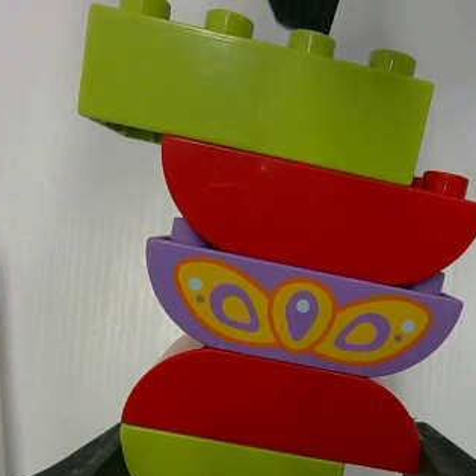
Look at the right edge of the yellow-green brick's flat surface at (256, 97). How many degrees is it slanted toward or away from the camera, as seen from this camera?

3° toward.

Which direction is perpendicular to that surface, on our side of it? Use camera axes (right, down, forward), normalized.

[-0.08, 0.04, -1.00]

